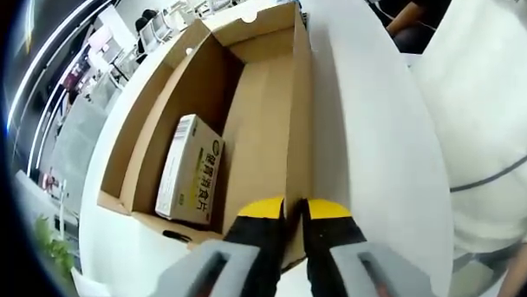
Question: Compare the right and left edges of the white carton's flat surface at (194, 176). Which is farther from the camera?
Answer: Right.

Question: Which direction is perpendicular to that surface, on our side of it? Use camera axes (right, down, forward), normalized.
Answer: (0.90, -0.06, -0.42)

